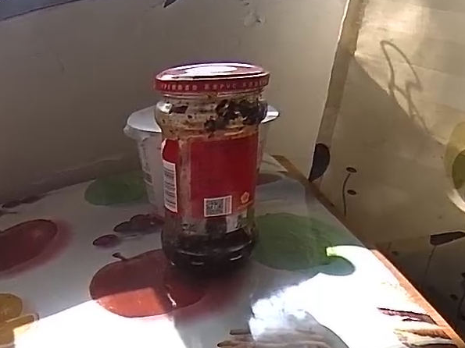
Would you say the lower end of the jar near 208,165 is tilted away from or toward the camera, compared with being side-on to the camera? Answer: away
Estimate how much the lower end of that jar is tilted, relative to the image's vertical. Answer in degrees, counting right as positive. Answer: -1
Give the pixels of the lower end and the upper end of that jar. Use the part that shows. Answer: 209,269 and 211,63
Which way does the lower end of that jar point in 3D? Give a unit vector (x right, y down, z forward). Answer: [-0.01, 0.94, 0.34]
